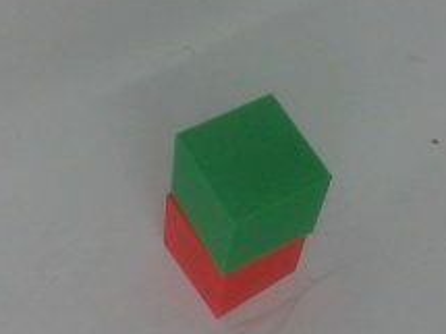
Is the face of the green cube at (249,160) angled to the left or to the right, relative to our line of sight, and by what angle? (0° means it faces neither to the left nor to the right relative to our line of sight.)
Right by 7 degrees.
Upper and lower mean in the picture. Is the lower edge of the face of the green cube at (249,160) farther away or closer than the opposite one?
Closer.
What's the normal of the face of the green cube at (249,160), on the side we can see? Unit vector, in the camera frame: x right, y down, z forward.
x=0.08, y=-0.46, z=-0.88
